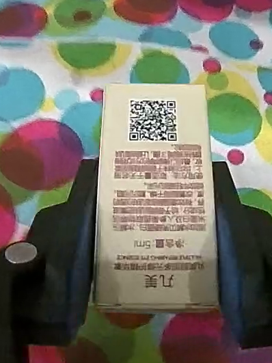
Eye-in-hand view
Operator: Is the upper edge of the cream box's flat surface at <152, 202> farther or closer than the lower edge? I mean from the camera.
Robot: farther
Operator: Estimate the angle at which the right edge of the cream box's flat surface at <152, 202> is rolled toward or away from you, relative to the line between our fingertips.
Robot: toward by 1°
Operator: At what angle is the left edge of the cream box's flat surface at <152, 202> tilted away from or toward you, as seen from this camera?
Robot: away by 1°
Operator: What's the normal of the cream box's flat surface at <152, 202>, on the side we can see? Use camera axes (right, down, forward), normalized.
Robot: (-0.04, -0.36, -0.93)
